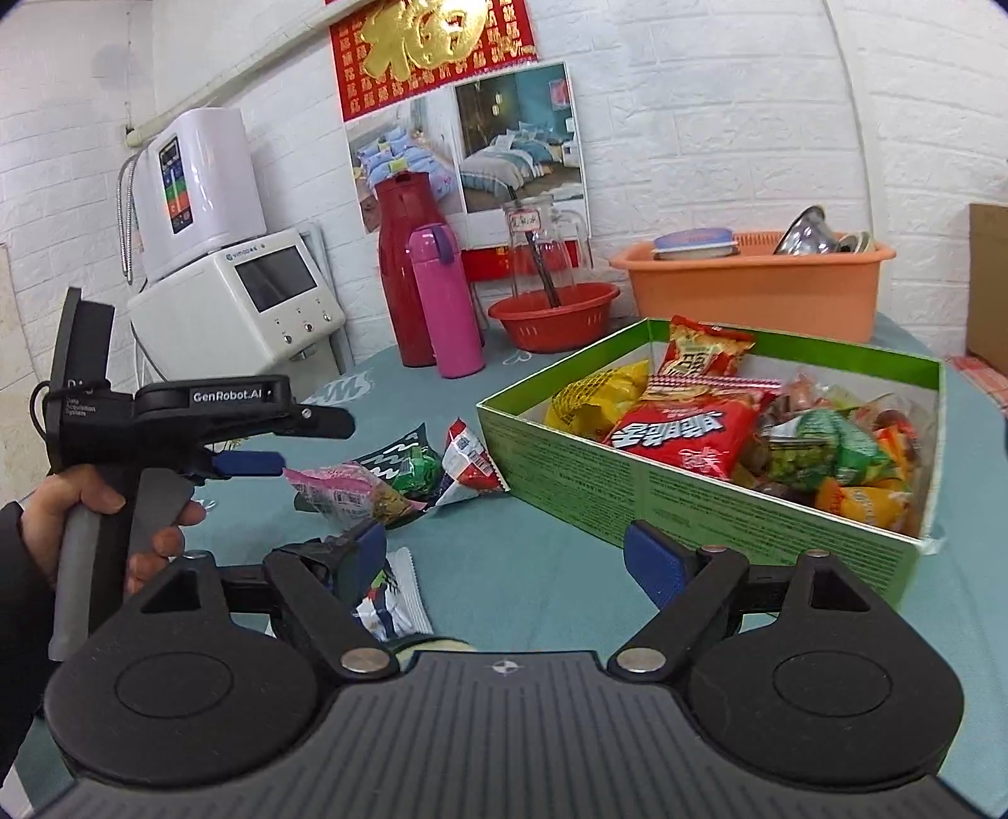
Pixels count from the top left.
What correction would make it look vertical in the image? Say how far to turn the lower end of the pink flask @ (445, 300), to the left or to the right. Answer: turn it to the left by 13 degrees
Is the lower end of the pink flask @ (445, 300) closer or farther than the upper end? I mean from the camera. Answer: farther
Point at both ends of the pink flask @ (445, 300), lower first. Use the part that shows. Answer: (463, 376) and (428, 224)
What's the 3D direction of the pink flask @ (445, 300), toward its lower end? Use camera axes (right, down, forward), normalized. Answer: [0.19, 0.89, 0.42]
